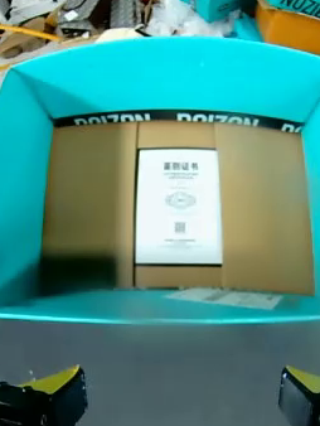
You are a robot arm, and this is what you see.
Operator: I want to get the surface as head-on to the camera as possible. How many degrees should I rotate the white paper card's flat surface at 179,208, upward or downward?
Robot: turn it 14° down
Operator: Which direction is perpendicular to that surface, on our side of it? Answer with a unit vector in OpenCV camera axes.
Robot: [-0.08, -0.23, -0.97]
